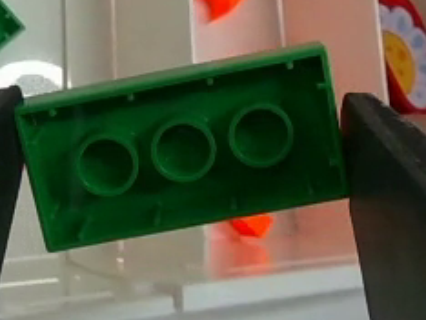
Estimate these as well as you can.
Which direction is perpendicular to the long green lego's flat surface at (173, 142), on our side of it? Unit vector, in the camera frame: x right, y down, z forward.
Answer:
(0.02, 0.20, -0.98)
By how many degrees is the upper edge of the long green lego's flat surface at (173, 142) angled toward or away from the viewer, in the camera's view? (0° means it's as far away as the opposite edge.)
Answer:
Toward by 10°.
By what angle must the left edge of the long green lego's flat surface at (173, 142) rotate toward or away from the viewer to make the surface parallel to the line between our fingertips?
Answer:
Turn it away from the viewer by 2°.
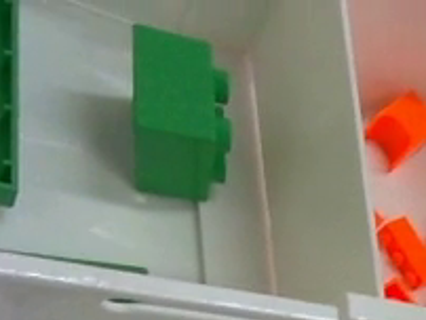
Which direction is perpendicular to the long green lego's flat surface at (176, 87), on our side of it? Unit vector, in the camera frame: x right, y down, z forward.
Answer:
(0.13, -0.53, -0.84)
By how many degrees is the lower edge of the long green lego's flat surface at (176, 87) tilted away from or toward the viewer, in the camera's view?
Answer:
Toward by 35°.
